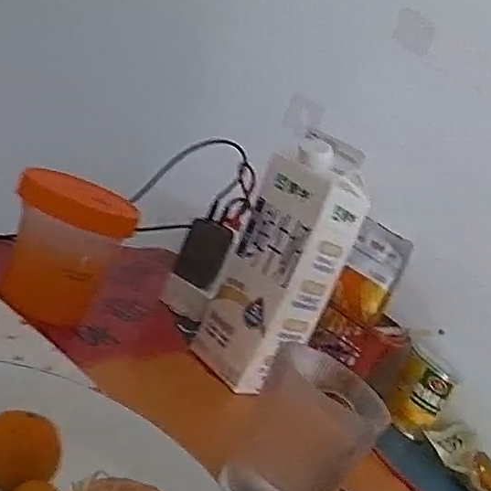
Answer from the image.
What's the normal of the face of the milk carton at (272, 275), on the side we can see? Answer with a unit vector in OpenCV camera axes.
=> [-0.60, -0.14, -0.79]
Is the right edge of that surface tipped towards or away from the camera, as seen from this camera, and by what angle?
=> Towards by 35°
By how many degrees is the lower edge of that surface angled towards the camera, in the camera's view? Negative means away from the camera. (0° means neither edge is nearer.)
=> 8
